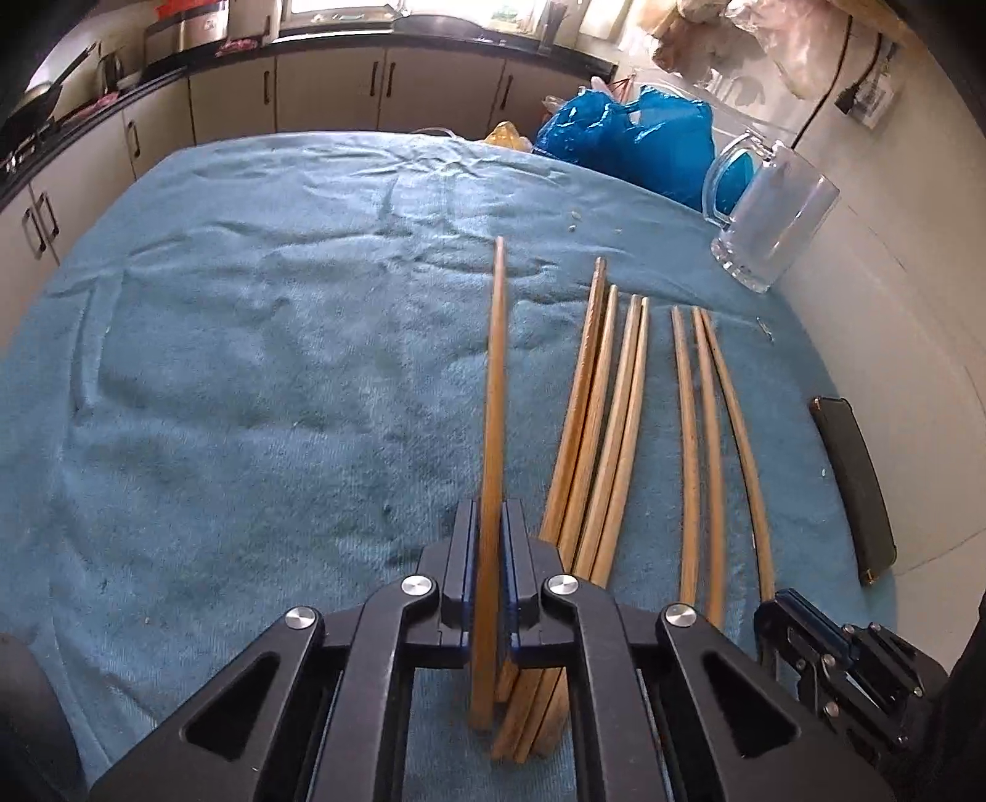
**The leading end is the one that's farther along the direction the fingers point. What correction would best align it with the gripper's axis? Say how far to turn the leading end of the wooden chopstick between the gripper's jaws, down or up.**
Turn it down by 42 degrees.

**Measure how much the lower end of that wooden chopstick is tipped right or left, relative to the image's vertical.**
Left by 2 degrees.

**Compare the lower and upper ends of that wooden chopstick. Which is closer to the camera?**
Lower.

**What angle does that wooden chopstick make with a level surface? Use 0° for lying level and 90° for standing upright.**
2 degrees.

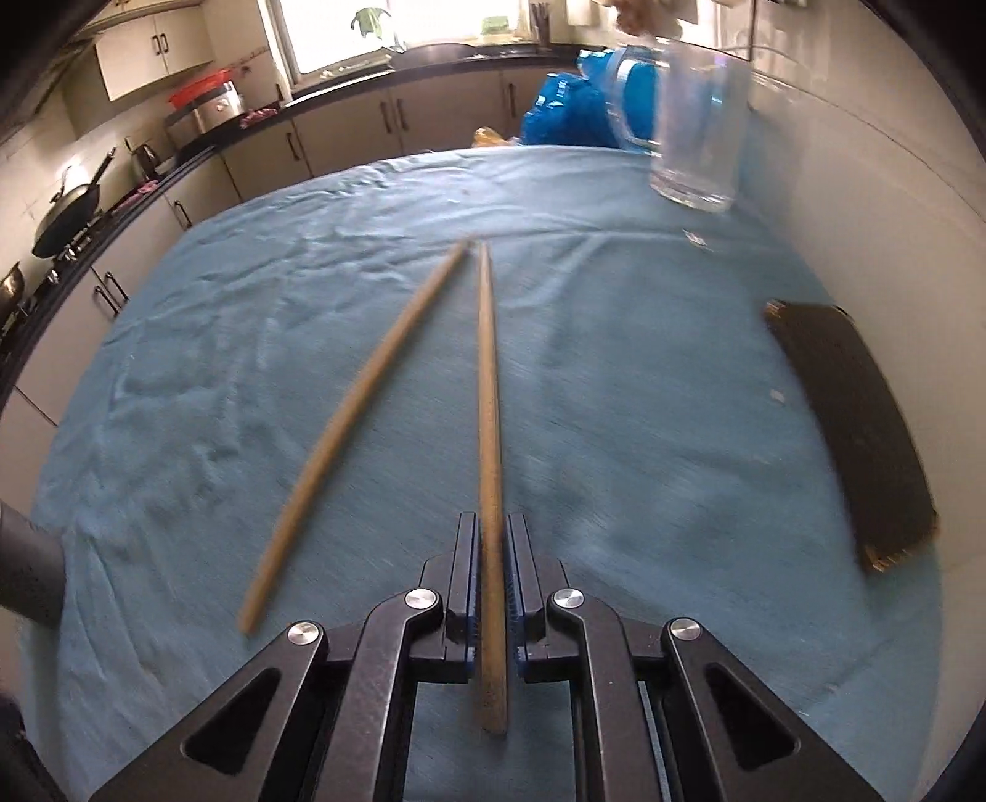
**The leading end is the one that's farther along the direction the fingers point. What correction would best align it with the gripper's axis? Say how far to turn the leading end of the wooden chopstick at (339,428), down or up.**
Turn it down by 46 degrees.

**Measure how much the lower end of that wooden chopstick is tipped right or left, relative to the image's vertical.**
Left by 30 degrees.

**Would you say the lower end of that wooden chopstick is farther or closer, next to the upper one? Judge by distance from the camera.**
Closer.

